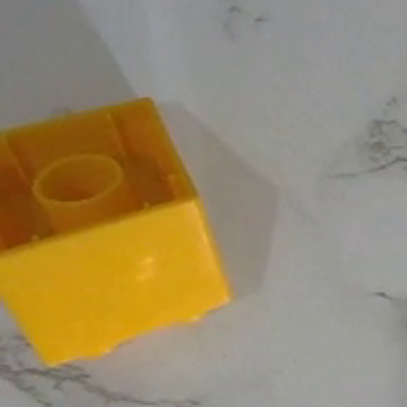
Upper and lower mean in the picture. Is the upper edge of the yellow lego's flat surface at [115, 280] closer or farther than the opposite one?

closer

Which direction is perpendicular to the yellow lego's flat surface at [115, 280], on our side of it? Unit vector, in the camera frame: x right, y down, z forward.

(0.24, 0.63, -0.74)

